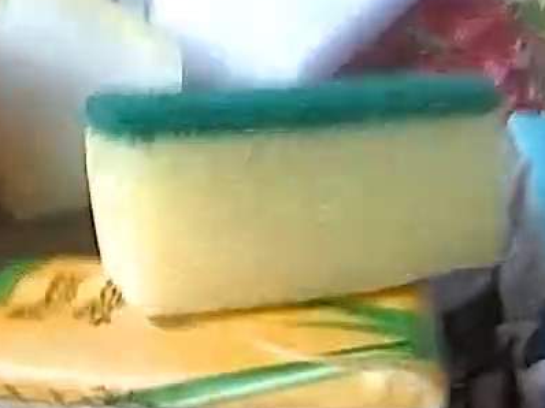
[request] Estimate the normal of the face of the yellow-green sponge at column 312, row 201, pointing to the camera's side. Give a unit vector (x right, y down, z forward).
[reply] x=0.19, y=0.15, z=-0.97
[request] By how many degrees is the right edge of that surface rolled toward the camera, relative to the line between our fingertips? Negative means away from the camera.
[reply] -7
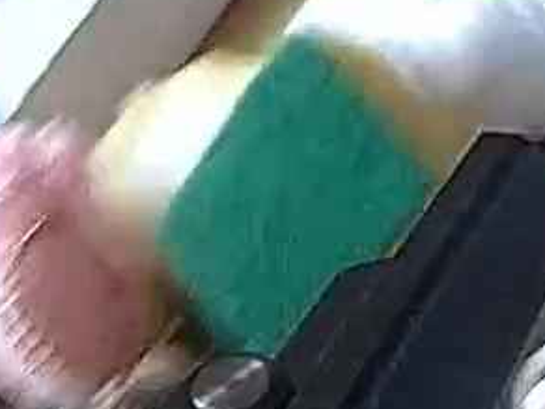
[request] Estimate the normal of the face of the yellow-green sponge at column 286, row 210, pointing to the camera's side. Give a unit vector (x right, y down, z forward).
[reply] x=-0.54, y=0.03, z=-0.84
